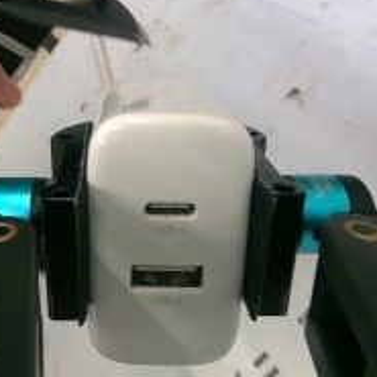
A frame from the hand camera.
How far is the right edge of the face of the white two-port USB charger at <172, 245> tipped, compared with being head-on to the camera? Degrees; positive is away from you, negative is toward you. 6
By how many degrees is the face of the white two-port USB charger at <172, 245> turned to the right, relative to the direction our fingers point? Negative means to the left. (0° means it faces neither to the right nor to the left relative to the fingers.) -2
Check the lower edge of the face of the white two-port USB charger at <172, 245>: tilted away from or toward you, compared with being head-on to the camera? Away
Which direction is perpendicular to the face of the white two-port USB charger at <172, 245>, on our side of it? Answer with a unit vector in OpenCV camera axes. [0.14, 0.35, -0.93]
